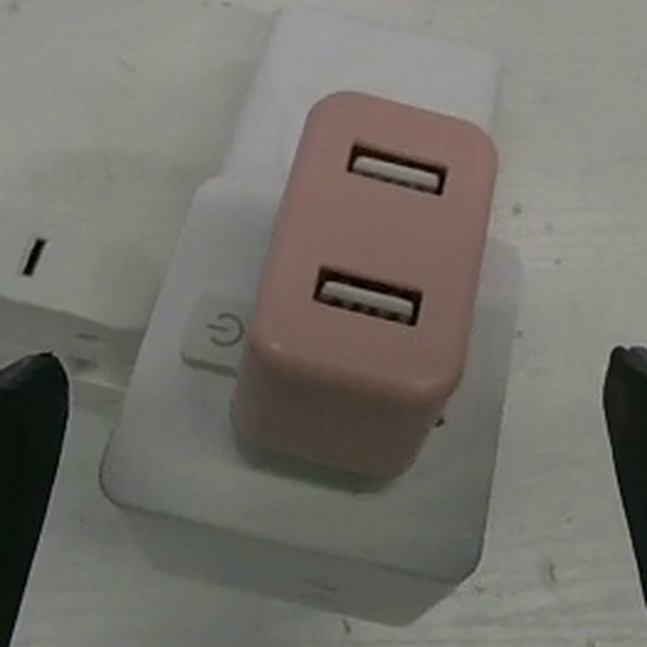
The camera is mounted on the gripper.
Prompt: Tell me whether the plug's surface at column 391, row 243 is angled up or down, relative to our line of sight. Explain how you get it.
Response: Normal (right, down, forward): (0.08, -0.33, -0.94)
Result: up

